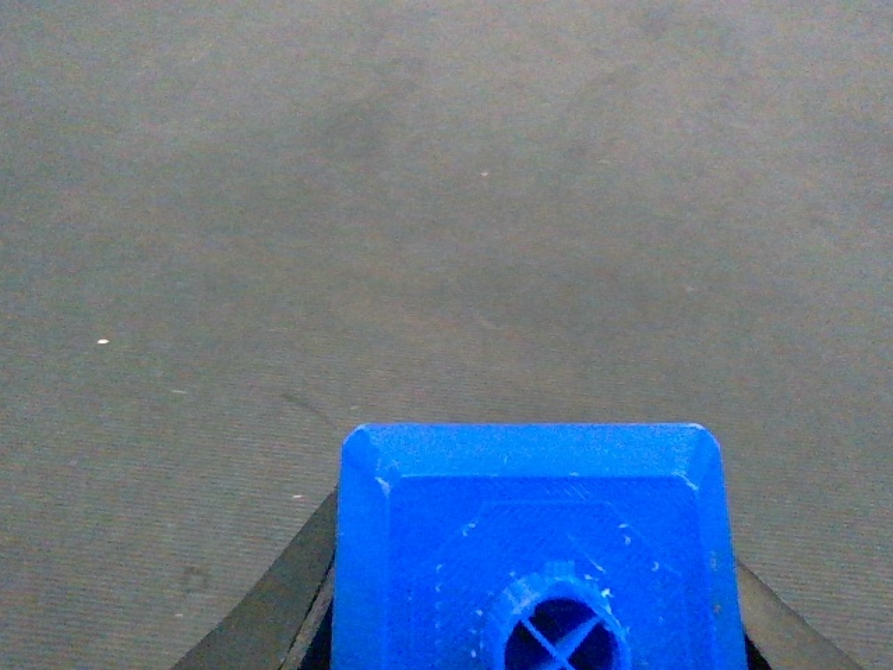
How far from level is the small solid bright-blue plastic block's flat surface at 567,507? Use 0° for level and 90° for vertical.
25°.
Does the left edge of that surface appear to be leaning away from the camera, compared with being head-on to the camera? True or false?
False.
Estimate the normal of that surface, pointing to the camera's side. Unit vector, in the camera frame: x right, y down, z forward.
(0.08, -0.25, -0.96)
